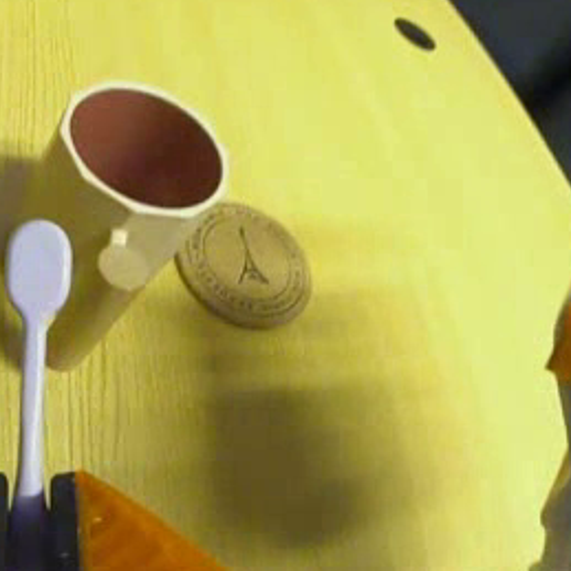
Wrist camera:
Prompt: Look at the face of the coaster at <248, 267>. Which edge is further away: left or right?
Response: right

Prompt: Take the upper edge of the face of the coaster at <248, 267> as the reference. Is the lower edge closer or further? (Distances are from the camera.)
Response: closer

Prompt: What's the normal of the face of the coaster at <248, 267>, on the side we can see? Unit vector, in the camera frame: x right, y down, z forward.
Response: [0.55, -0.44, -0.71]

